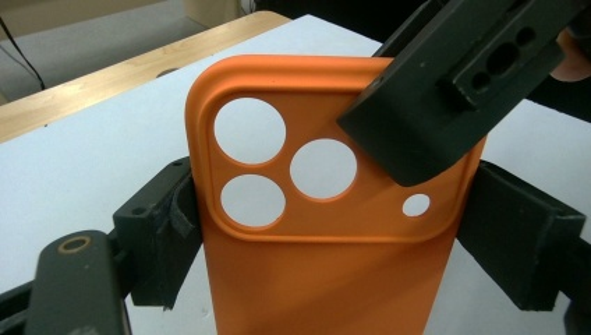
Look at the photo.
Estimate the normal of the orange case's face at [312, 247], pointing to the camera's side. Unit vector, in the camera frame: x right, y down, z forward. (0.00, 0.41, -0.91)
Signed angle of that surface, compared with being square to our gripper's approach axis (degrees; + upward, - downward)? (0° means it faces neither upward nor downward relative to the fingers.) -7
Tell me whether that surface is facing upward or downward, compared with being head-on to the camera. Down.
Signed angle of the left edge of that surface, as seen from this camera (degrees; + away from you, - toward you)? -4
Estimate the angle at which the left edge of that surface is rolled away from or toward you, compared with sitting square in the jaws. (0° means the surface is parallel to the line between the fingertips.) 0°.
